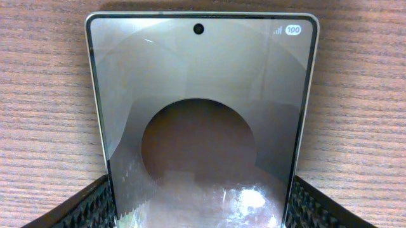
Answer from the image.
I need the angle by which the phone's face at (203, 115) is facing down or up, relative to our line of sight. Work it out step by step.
Normal (right, down, forward): (-0.02, 0.31, -0.95)
Result: down by 18°
